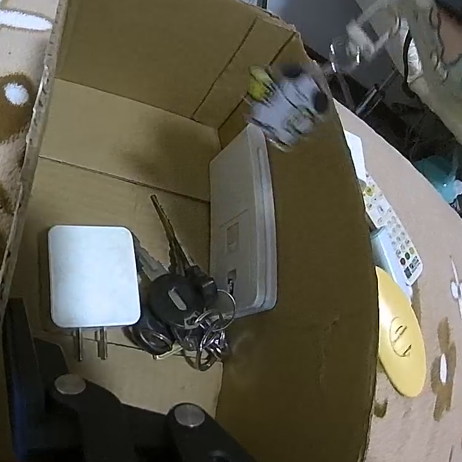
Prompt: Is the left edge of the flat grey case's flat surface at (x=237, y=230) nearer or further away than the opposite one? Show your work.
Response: Normal (right, down, forward): (-0.79, -0.22, -0.57)
Result: Further away.

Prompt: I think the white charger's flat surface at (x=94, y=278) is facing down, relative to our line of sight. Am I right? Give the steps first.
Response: Normal (right, down, forward): (0.58, -0.36, -0.73)
Result: No.

